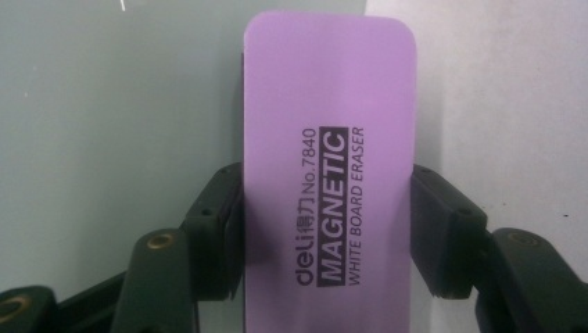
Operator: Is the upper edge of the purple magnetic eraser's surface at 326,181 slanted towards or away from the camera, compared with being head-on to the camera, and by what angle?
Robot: towards the camera by 3 deg
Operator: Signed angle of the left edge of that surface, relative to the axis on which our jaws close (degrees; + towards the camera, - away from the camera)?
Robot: 6
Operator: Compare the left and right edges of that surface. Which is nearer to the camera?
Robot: the left edge
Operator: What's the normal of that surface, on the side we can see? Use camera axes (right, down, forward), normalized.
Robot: x=0.11, y=0.00, z=-0.99
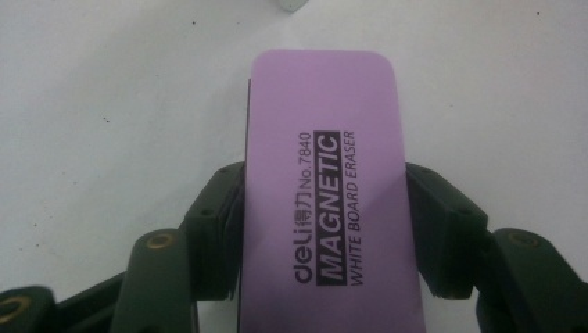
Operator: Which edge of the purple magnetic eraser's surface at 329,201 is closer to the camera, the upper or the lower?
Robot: the lower edge
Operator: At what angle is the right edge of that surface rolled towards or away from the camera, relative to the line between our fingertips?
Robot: away from the camera by 3 deg
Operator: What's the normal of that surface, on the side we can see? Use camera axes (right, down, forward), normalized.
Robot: x=0.06, y=-0.26, z=-0.96
